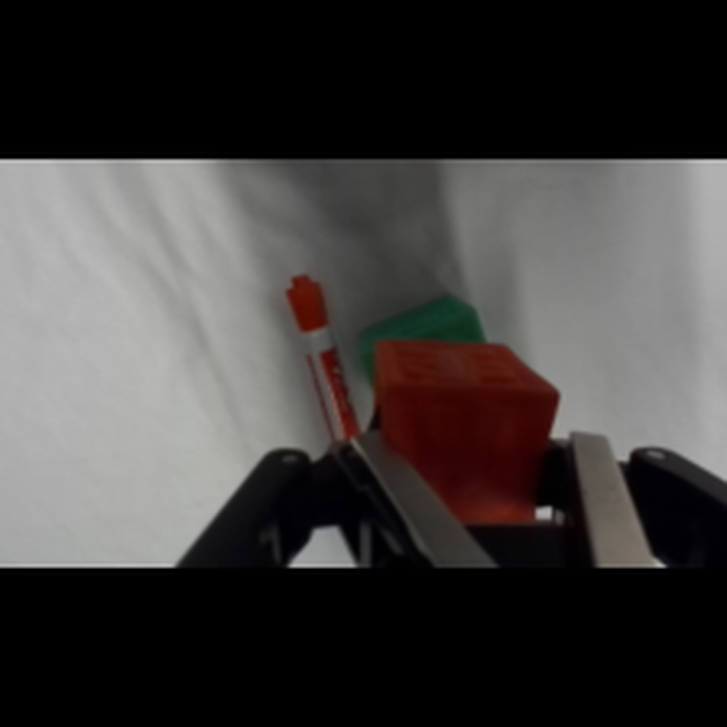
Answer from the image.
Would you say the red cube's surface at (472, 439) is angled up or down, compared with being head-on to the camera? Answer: down
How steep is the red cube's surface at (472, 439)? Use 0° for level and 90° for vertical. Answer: 4°
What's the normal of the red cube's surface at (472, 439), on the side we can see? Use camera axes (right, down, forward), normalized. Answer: (0.05, 0.26, -0.96)
